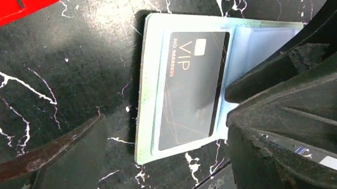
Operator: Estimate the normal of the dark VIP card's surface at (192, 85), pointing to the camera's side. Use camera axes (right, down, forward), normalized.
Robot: [0.53, 0.35, -0.77]
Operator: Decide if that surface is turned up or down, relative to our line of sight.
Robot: down
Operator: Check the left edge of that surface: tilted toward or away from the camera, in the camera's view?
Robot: toward
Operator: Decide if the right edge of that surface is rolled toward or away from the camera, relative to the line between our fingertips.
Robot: away
